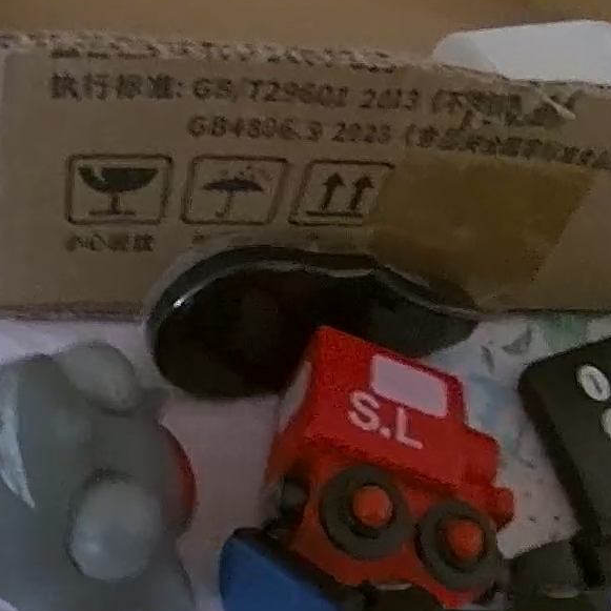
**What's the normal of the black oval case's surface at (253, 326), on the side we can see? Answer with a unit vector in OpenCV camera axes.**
x=0.36, y=0.59, z=-0.72

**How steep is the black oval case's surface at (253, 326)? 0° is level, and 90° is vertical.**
74 degrees

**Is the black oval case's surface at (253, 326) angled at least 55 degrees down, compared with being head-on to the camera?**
No

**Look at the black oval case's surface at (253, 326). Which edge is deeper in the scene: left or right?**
The right edge

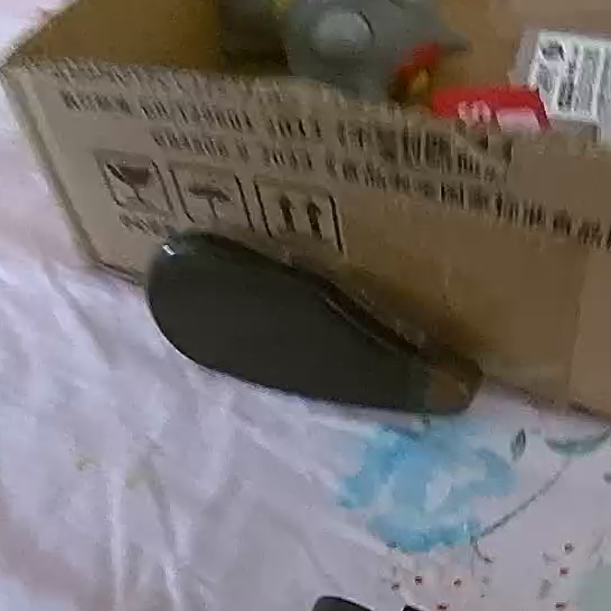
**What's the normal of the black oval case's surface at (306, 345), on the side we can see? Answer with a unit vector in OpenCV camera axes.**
x=-0.44, y=0.53, z=-0.73

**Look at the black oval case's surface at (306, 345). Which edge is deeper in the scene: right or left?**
The left edge

